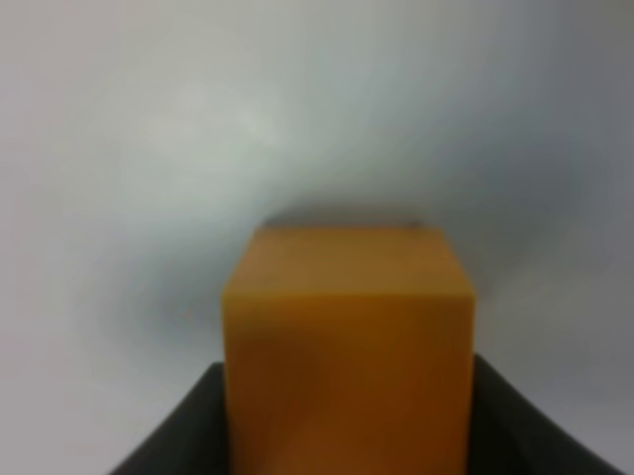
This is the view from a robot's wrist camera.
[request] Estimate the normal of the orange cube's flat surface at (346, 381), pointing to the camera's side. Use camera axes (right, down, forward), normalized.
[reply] (0.00, 0.28, -0.96)
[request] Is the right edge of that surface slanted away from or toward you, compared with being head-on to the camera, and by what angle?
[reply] 3° away
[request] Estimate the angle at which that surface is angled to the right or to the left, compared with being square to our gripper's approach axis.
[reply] 2° left
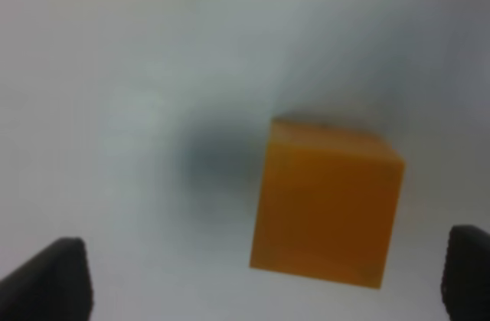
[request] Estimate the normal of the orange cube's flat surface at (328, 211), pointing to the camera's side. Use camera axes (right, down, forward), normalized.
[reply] (-0.06, 0.19, -0.98)
